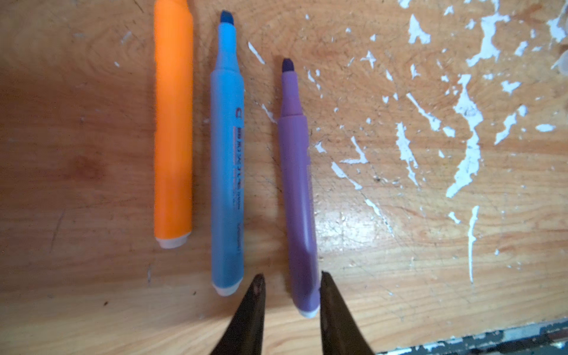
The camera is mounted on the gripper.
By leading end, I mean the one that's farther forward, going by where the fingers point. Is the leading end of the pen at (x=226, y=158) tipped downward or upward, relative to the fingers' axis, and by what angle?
68° up
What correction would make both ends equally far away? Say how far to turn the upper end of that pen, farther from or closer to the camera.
turn it 3° farther from the camera
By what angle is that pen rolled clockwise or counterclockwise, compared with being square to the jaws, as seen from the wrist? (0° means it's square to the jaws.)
2° CW
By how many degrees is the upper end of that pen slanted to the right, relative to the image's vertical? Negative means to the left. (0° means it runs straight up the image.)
0
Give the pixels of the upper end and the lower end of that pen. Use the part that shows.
(x=227, y=11) and (x=227, y=295)
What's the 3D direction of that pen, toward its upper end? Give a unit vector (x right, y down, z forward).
x=0.02, y=-0.99, z=-0.12
